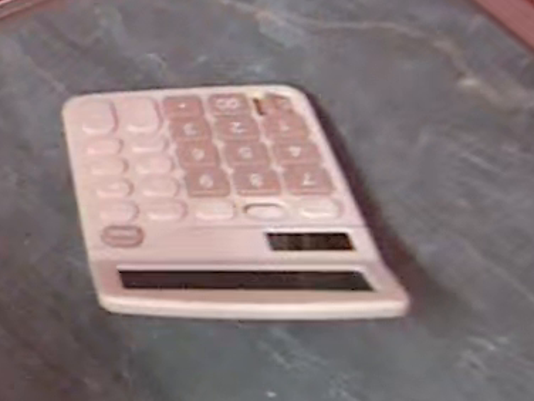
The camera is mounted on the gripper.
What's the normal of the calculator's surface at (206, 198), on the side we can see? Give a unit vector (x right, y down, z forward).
[0.10, -0.68, -0.73]
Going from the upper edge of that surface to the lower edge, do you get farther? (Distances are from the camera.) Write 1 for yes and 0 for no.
0
